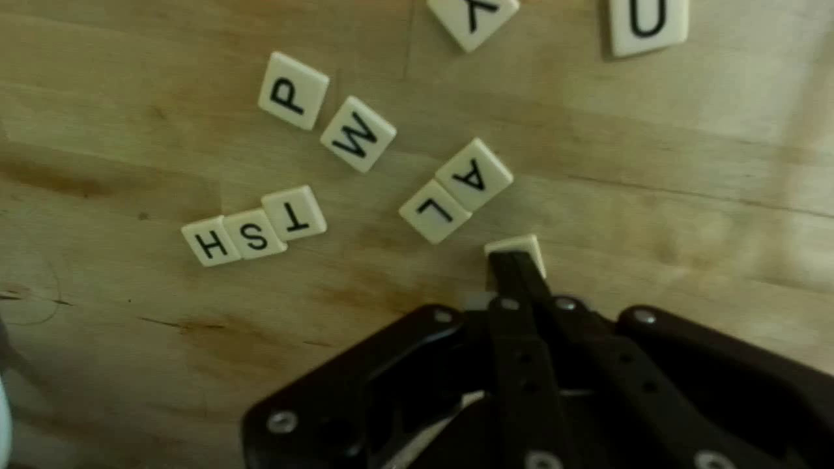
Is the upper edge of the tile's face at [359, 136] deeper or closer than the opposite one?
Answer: Closer
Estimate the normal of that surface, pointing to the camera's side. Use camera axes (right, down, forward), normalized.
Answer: x=-0.15, y=0.49, z=-0.86
